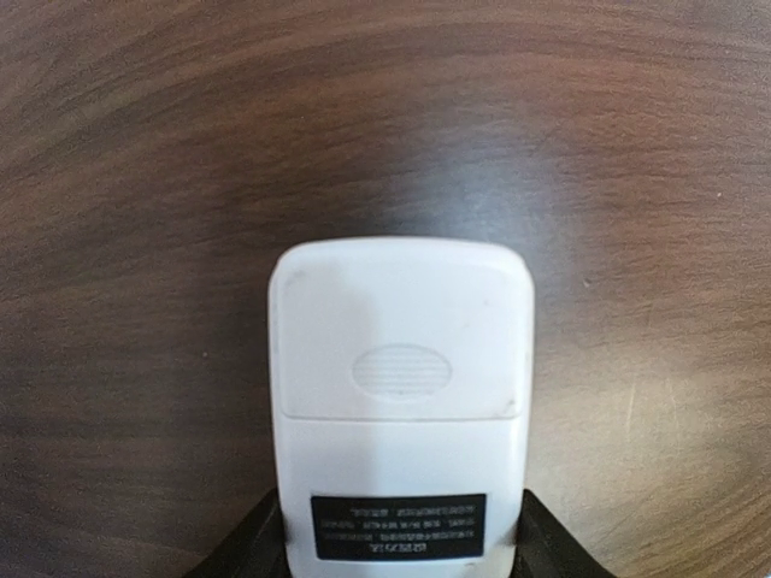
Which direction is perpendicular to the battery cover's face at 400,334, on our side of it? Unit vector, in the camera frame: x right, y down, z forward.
x=-0.03, y=-0.02, z=-1.00
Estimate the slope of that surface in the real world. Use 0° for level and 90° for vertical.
1 degree.
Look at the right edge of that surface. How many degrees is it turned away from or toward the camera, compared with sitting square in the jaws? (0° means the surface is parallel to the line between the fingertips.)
0 degrees.
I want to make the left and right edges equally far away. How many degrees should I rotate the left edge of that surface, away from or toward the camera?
0 degrees.
